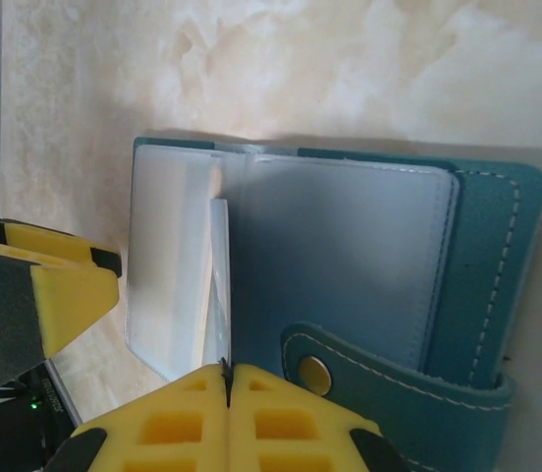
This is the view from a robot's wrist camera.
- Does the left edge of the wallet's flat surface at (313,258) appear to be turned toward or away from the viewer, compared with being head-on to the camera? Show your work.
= Normal (right, down, forward): x=-0.66, y=0.05, z=-0.75
Result: away
